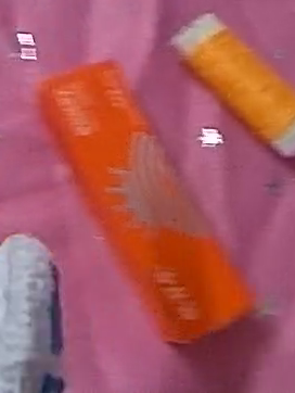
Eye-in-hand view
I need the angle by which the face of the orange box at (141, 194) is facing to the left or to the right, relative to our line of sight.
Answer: Right by 12 degrees
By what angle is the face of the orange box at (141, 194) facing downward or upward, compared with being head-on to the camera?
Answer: Up by 10 degrees
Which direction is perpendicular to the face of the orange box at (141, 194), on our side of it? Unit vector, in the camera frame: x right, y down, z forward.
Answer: x=0.21, y=-0.17, z=-0.96
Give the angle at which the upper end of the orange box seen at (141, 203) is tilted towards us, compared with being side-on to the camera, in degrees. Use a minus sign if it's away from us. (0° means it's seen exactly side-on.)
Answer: -3
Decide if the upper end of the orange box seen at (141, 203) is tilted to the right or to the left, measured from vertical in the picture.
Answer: Left
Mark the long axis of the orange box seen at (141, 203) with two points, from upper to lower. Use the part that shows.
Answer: (66, 69) and (222, 330)
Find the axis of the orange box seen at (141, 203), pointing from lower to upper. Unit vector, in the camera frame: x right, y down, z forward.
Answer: x=-0.47, y=-0.88, z=0.05
